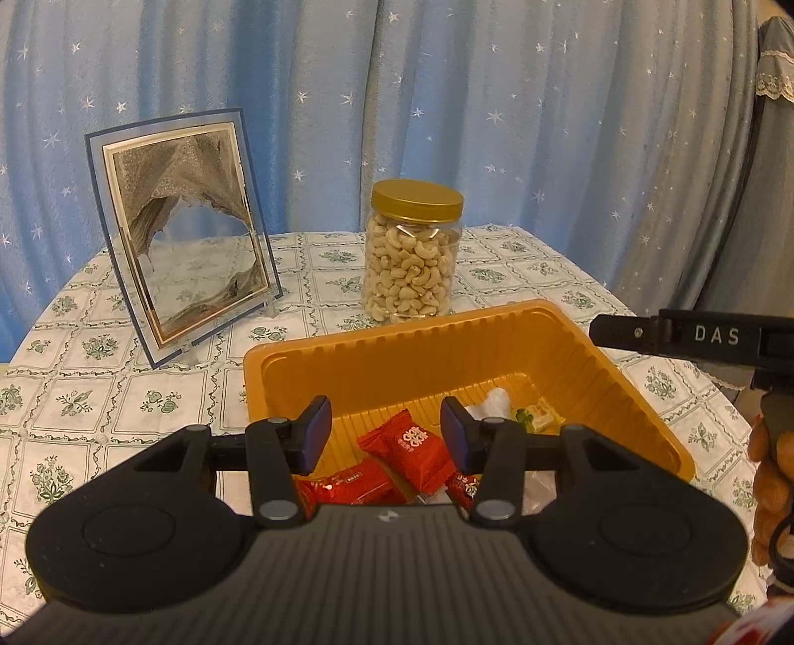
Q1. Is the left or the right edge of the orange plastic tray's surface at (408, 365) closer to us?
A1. the left edge

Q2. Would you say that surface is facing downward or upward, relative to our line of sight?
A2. downward

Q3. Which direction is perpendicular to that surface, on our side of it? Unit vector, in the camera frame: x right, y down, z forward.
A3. x=0.37, y=0.39, z=-0.84

